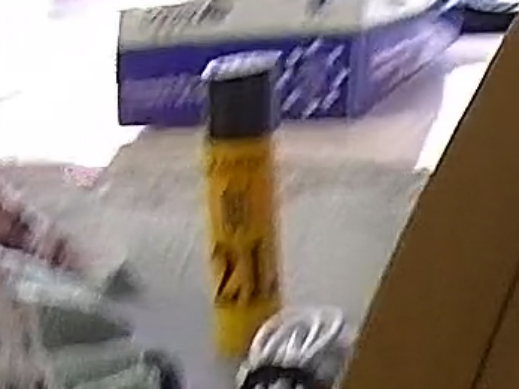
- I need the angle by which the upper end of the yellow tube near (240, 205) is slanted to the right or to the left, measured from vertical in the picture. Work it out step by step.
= Ends: upper (239, 55); lower (250, 354)
Result: 2 deg left.
